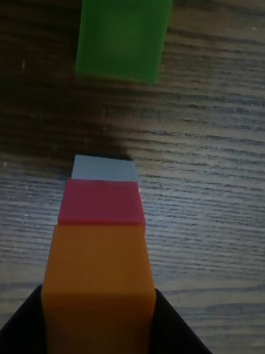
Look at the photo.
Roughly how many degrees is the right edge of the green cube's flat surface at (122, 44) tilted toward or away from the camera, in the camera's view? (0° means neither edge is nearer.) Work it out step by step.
Normal (right, down, forward): [0.11, 0.39, -0.91]
Result: Away from the camera by 5 degrees.
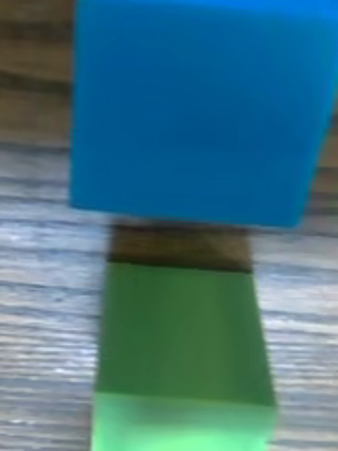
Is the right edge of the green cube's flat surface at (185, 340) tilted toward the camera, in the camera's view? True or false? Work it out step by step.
Normal (right, down, forward): [0.10, -0.76, -0.64]
Result: False.
